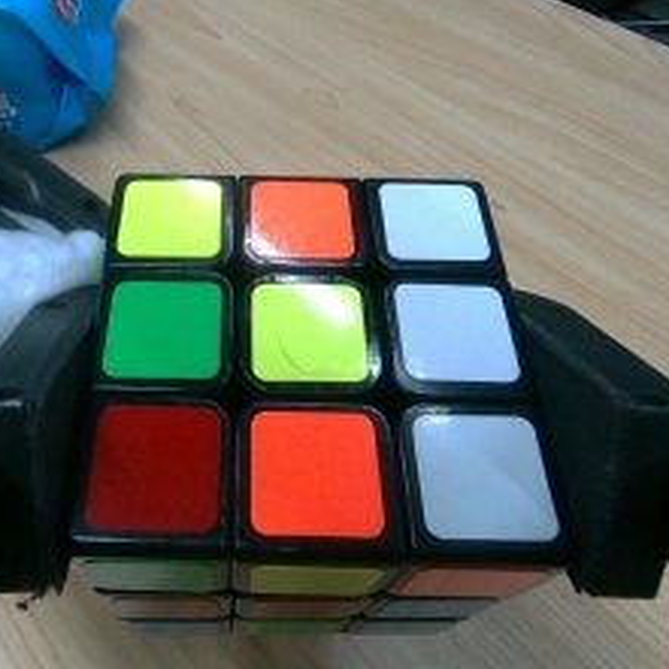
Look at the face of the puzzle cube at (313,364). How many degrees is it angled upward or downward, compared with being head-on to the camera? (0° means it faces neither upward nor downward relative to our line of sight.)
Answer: 27 degrees upward
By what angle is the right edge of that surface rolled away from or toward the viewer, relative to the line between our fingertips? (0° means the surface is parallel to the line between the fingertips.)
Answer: 0 degrees
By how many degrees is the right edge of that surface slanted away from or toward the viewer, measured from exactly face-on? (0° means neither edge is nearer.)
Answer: 8 degrees away from the viewer
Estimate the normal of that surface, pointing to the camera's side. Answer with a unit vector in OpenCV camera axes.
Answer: [0.14, -0.49, -0.86]
